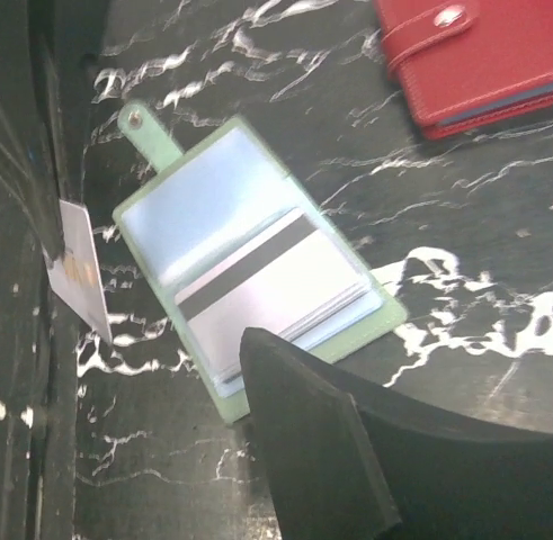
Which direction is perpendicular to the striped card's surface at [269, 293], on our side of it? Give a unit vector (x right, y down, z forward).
(-0.23, -0.35, -0.91)
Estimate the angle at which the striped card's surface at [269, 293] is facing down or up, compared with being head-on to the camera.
18 deg up
